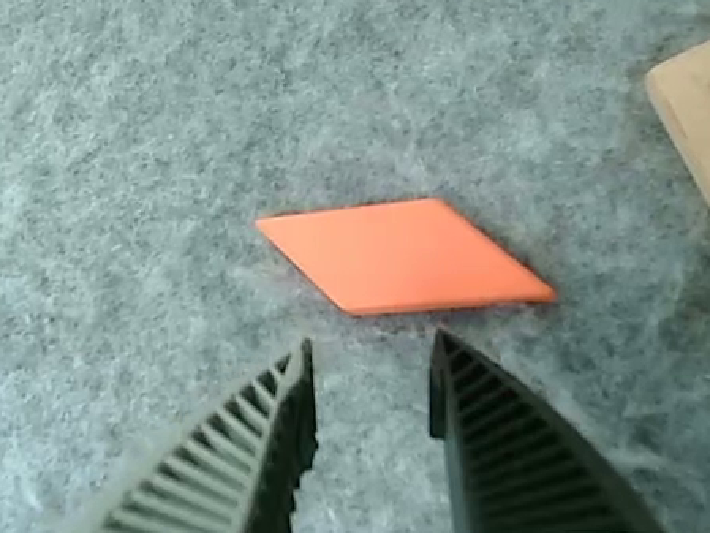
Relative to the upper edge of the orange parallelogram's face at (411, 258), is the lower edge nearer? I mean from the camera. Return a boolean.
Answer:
True
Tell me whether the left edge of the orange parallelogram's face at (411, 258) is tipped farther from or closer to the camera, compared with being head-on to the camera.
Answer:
Farther from the camera
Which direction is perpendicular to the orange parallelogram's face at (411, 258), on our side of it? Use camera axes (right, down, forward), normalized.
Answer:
x=-0.34, y=-0.17, z=-0.93
